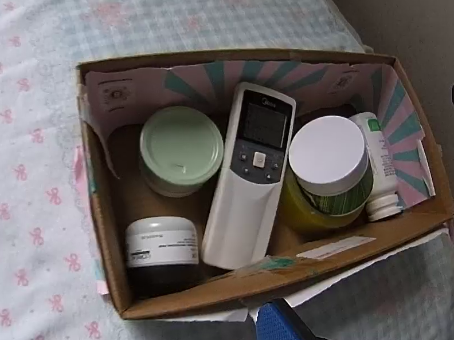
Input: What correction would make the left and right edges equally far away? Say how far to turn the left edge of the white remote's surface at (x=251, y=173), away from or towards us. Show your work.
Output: Normal (right, down, forward): [0.37, 0.00, -0.93]
Result: turn it 26 degrees away from us
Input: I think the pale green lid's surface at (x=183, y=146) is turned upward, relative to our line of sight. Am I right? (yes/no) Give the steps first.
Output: Normal (right, down, forward): [0.31, -0.31, -0.90]
Result: yes
